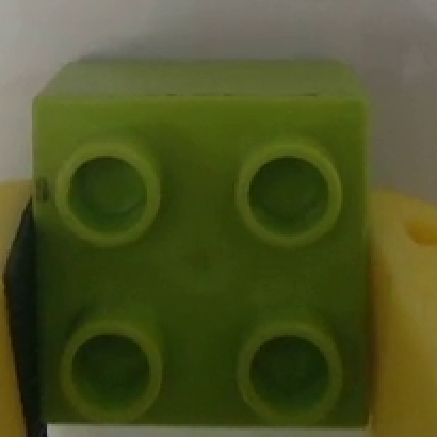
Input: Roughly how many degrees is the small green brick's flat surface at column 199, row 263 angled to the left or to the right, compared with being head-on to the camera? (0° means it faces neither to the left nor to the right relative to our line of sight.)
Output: Left by 3 degrees.
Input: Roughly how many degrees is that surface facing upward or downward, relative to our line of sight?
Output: Down by 22 degrees.
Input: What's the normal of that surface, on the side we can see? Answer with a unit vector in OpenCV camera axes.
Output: [-0.02, 0.33, -0.94]
